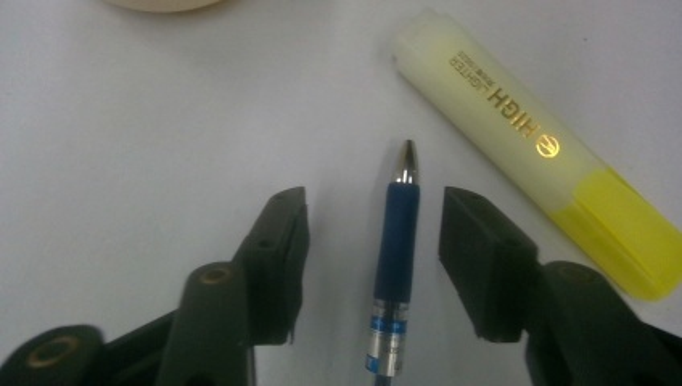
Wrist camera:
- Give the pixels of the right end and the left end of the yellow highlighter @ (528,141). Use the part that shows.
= (681,288) and (406,24)
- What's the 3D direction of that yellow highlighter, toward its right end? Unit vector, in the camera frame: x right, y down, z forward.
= x=0.63, y=0.75, z=-0.22
